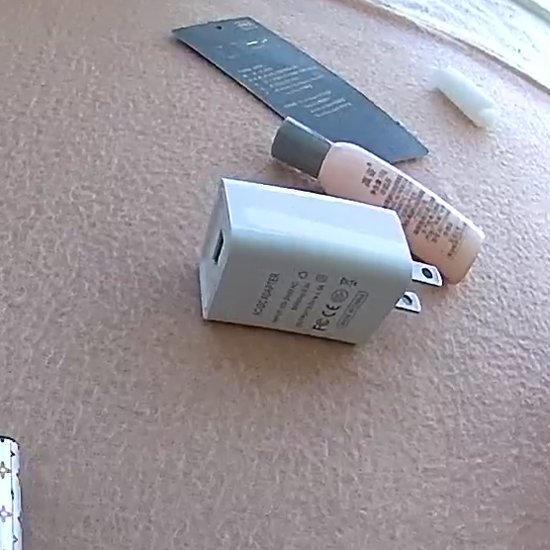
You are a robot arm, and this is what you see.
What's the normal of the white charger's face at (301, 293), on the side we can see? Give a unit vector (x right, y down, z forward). x=0.09, y=0.77, z=-0.63
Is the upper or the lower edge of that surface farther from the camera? lower
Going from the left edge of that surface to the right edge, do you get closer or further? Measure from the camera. further
